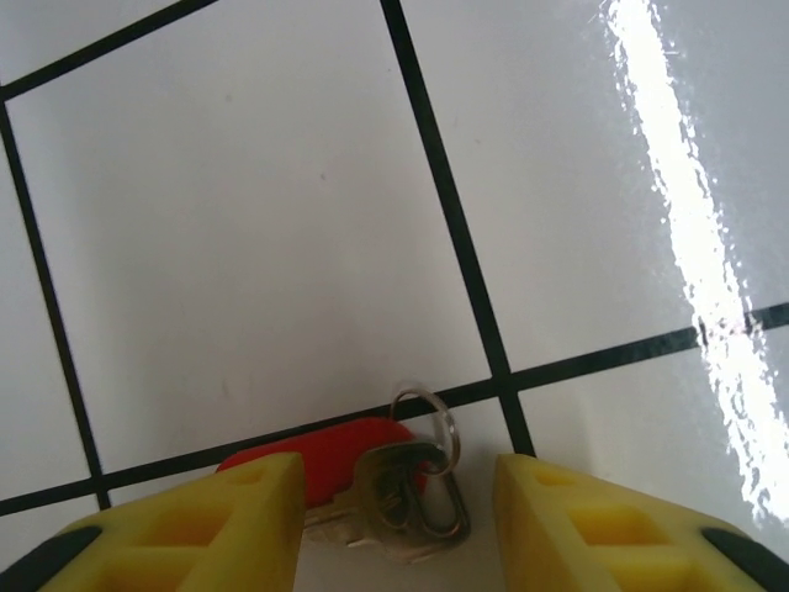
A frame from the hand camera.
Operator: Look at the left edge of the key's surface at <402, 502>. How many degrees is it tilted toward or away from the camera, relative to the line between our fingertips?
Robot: away by 2 degrees
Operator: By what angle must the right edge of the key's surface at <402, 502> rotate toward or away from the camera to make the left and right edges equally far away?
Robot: turn it away from the camera by 1 degree
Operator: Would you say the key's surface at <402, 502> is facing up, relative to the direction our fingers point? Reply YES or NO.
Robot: YES
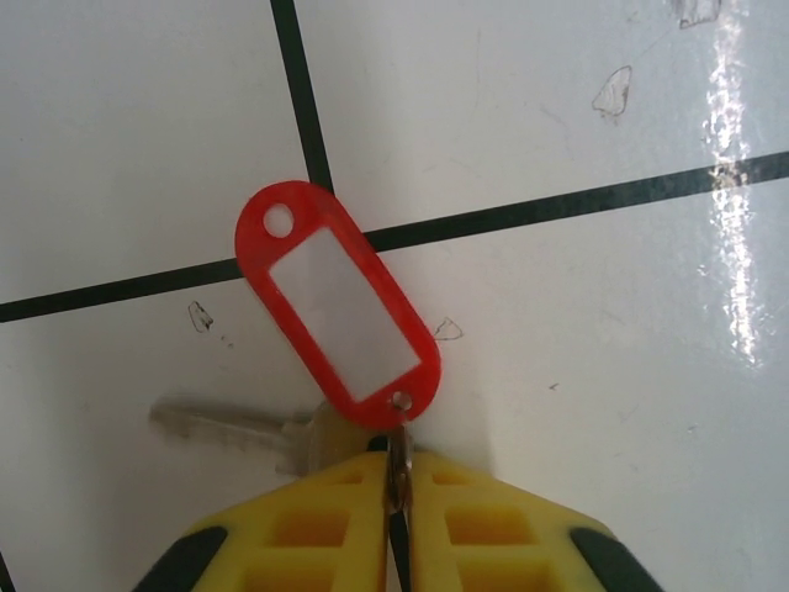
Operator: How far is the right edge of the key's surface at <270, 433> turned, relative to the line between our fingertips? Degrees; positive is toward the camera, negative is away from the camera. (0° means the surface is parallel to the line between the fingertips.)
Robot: 8
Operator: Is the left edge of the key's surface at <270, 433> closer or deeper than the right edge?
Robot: deeper
